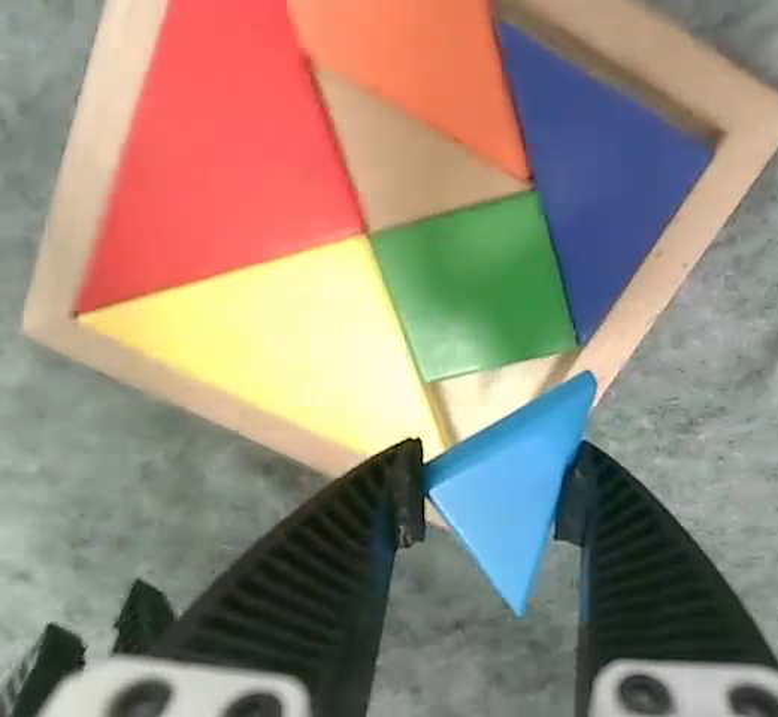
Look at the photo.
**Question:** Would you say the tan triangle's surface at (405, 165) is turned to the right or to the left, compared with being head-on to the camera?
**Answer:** left

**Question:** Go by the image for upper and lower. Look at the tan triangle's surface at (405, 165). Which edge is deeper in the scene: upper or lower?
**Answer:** lower

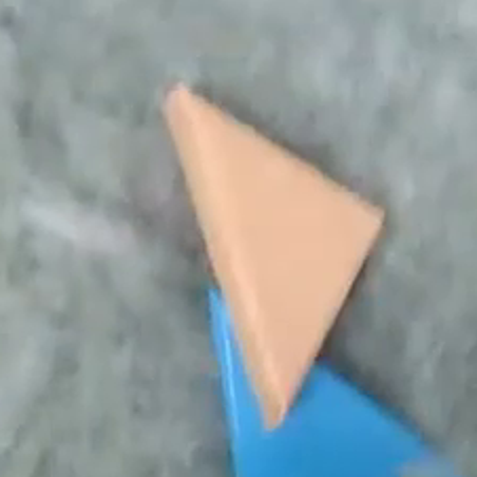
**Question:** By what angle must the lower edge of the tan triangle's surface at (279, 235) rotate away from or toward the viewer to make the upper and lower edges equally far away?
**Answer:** turn it 5° away from the viewer

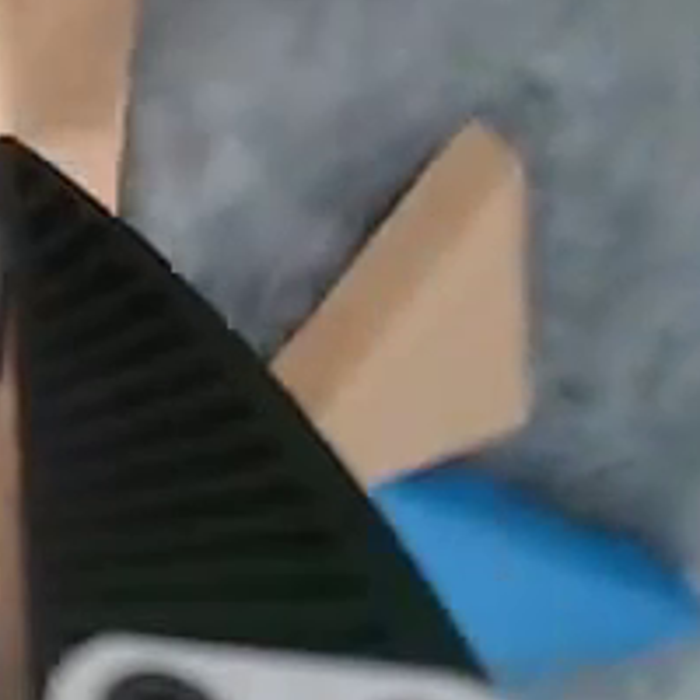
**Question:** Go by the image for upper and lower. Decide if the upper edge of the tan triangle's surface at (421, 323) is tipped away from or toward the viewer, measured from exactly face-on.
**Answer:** toward

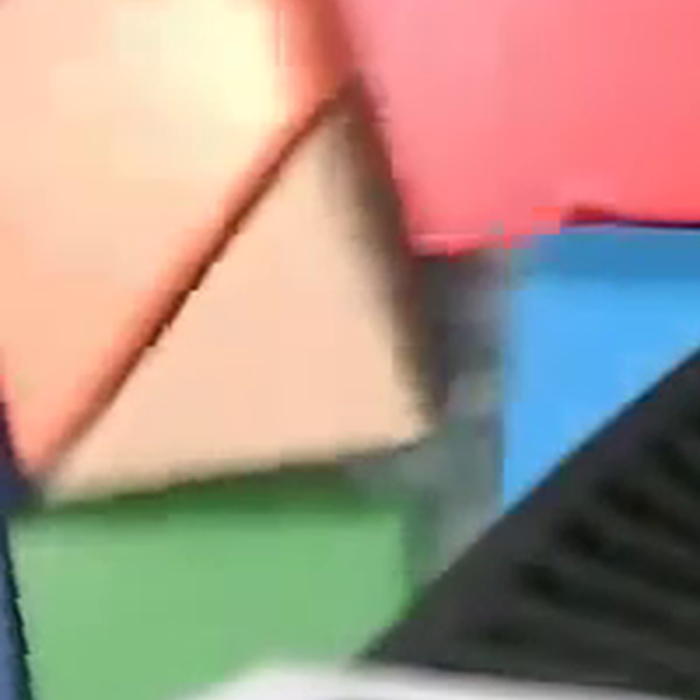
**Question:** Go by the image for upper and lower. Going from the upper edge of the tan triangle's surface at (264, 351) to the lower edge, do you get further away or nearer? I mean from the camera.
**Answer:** further away

